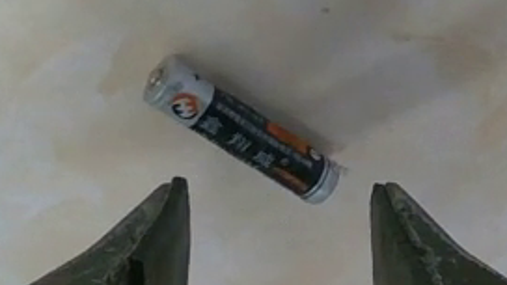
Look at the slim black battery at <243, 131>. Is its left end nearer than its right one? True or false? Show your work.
Ends: left <150, 74>; right <335, 188>
Axis, right to left (right, down, forward): [-0.77, -0.48, -0.42]
Result: True
